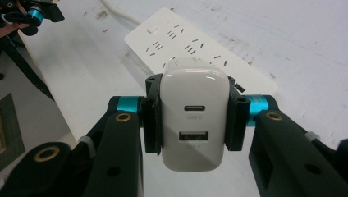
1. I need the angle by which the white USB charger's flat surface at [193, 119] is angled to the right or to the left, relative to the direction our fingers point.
to the left by 2°
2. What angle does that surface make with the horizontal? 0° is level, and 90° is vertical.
45°
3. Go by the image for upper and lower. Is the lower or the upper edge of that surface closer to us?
the upper edge
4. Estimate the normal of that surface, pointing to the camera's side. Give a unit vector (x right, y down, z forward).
(-0.02, 0.29, -0.96)
